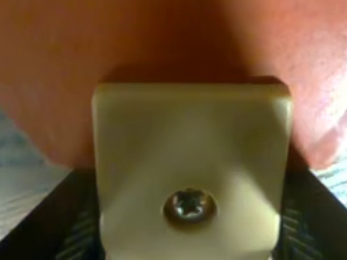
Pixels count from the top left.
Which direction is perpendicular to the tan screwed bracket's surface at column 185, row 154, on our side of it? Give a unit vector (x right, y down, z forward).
(-0.01, 0.49, -0.87)

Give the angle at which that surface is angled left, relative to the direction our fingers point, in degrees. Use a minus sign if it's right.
-1

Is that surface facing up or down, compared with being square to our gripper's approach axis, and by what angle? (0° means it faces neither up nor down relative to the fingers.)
10° up

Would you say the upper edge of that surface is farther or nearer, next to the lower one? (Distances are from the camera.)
nearer

